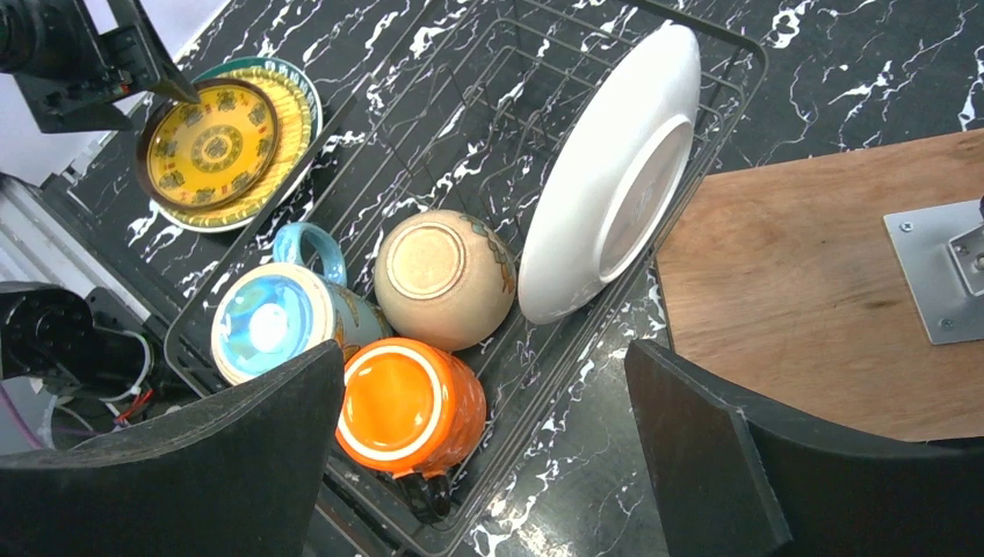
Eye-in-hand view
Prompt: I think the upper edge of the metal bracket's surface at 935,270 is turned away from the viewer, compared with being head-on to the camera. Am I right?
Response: Yes

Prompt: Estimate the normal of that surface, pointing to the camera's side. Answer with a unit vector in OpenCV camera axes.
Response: [-0.22, -0.29, -0.93]

